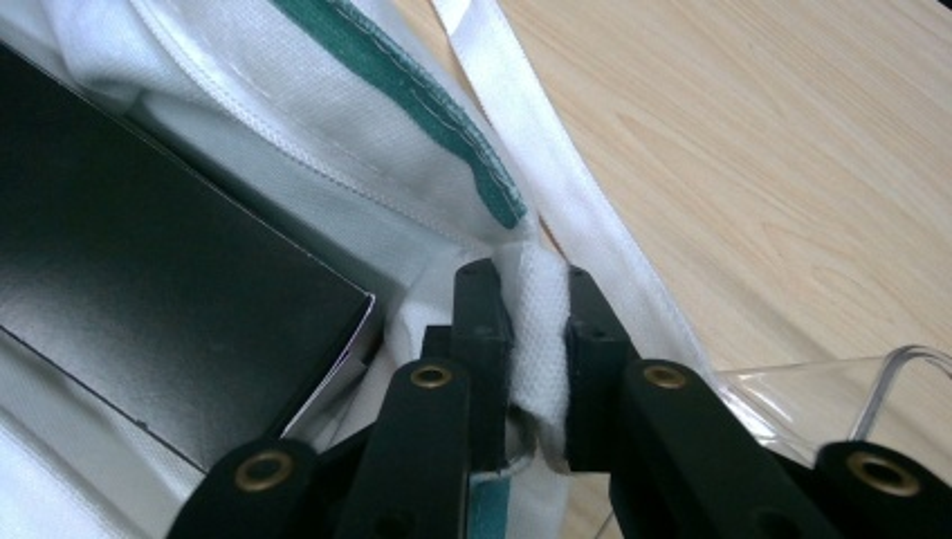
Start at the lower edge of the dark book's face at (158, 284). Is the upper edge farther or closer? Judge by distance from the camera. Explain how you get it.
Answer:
Normal (right, down, forward): x=0.12, y=-0.26, z=-0.96
Result: Farther.
